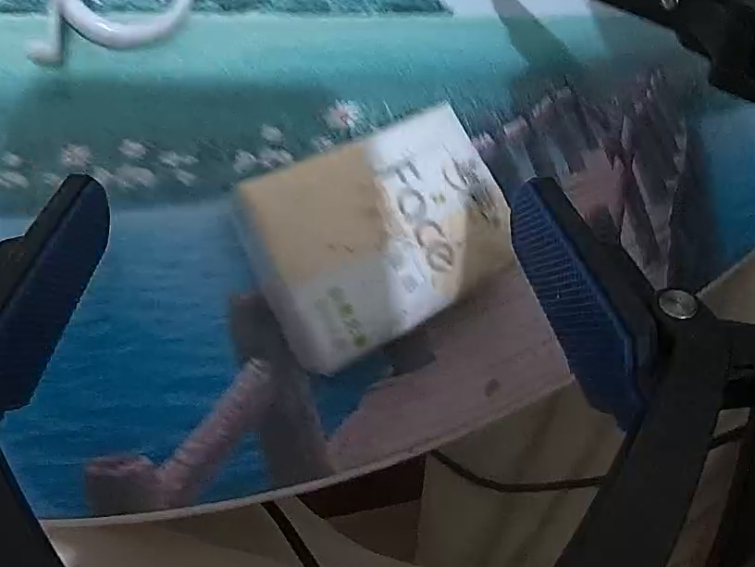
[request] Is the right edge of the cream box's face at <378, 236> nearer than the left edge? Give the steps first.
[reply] Normal (right, down, forward): x=0.37, y=-0.13, z=-0.92
Result: no
